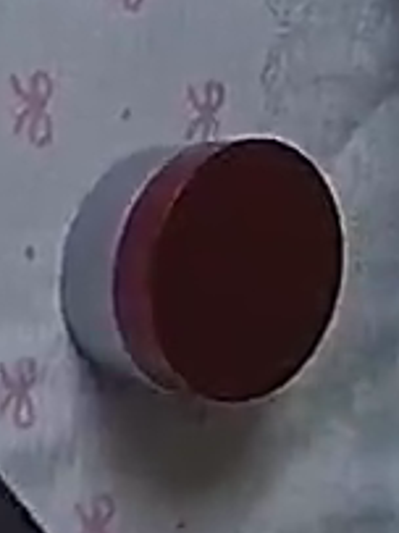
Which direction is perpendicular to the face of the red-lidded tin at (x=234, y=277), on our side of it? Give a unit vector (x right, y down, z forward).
x=0.52, y=0.06, z=-0.85

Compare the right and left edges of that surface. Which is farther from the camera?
right

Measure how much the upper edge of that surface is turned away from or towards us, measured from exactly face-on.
5° towards

